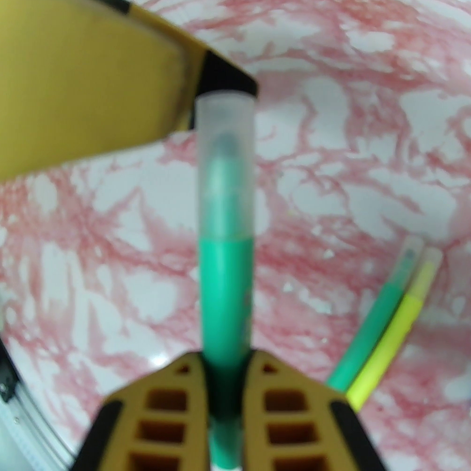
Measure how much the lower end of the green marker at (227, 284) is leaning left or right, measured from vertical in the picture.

0 deg.

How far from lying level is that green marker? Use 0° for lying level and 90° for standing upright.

24 deg.

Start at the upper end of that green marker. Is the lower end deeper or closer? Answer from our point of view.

Deeper.

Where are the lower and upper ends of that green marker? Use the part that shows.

(227, 468) and (227, 91)

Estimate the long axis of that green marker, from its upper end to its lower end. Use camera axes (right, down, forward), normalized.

(-0.01, 0.98, 0.18)

